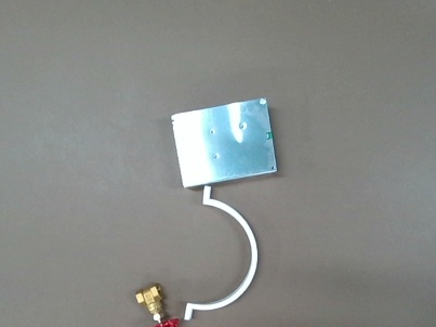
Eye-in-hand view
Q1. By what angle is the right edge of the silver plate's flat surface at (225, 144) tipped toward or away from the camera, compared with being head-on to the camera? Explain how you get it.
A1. Normal (right, down, forward): [-0.02, -0.05, -1.00]
Result: 0 degrees

